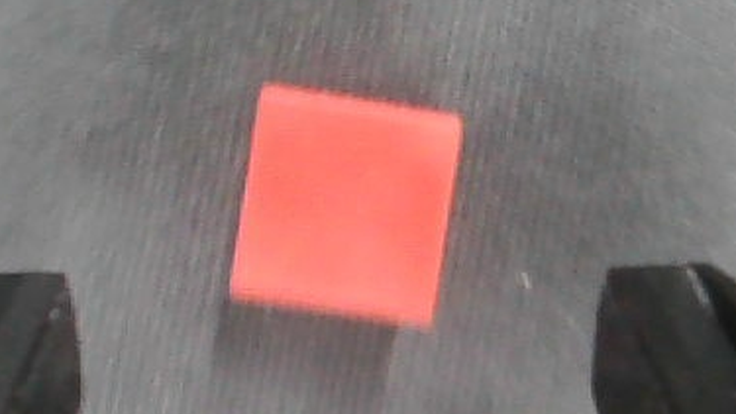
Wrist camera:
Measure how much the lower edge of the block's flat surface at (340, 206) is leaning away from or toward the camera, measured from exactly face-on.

6° away

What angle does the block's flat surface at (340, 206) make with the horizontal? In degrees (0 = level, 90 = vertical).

5°

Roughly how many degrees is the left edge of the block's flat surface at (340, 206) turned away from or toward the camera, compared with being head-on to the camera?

3° away

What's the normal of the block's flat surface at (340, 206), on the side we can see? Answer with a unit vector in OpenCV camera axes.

[-0.02, 0.10, -0.99]

